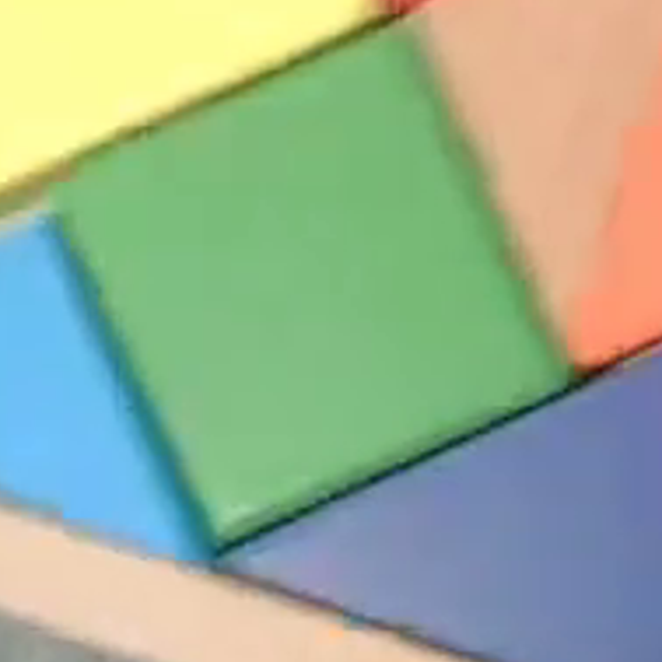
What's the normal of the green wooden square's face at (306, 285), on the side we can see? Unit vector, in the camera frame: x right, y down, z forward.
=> [-0.31, 0.02, -0.95]
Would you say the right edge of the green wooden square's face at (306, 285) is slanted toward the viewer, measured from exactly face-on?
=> Yep
